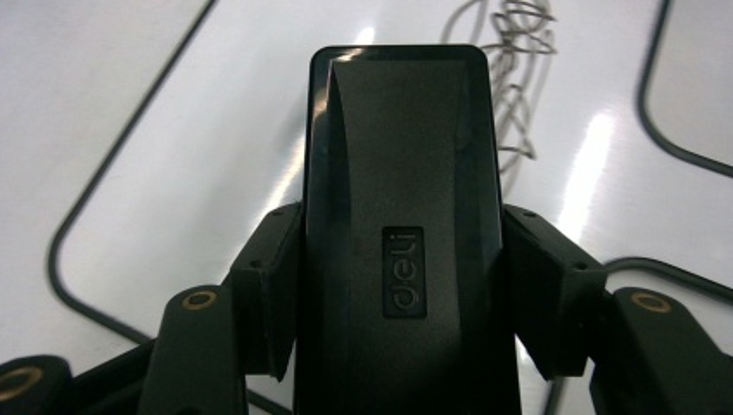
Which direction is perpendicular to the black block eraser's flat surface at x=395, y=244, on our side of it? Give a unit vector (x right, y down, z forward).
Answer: x=0.01, y=-0.28, z=-0.96
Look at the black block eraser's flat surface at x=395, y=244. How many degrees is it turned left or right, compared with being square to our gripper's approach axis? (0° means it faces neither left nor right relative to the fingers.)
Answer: Right by 1°.
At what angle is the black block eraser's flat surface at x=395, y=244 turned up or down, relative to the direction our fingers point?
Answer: Up by 34°.
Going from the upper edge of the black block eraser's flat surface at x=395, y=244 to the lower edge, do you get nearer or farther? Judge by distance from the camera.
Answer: Nearer.
